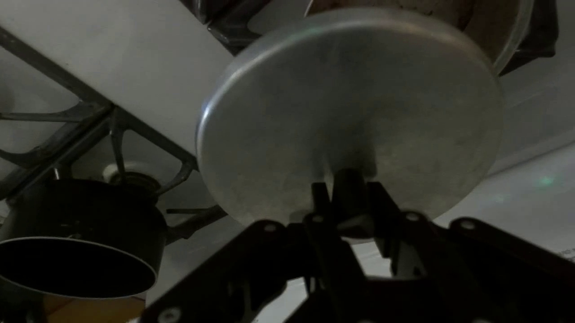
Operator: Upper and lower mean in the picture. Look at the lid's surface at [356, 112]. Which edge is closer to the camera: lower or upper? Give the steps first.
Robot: Normal (right, down, forward): [-0.04, 0.69, -0.72]
Result: upper
